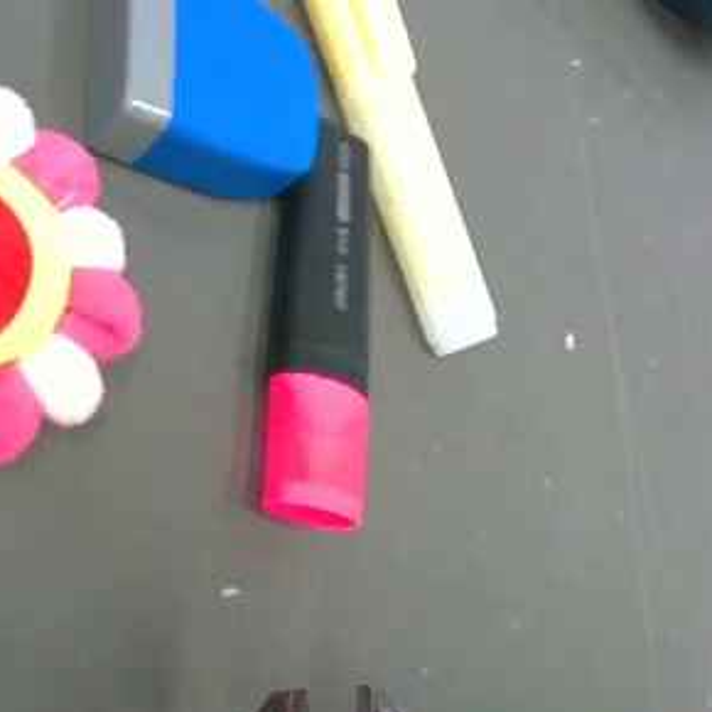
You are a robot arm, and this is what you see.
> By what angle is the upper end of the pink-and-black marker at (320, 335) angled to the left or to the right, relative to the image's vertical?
3° to the right
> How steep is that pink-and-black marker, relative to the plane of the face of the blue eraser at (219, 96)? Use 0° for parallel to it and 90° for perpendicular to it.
4°
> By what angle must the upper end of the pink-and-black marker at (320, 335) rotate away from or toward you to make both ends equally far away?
Turn it 30° toward me
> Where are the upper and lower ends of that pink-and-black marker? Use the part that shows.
(333, 124) and (308, 528)
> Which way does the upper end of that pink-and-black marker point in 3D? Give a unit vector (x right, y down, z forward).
(0.04, -0.89, 0.46)
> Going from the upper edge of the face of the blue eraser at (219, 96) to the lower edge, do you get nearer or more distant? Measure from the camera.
Nearer
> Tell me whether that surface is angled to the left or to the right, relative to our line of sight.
To the right
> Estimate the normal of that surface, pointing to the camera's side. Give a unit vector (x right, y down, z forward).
(0.69, -0.25, -0.68)
